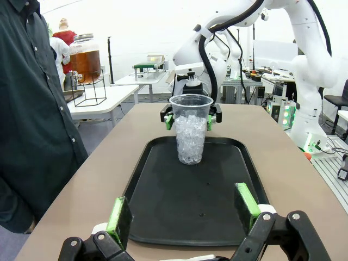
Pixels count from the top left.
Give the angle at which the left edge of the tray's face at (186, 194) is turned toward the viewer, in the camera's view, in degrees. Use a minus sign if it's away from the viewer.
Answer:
0
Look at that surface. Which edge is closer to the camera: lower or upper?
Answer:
lower
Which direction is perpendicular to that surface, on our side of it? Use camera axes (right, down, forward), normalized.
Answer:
x=-0.04, y=-0.90, z=-0.42
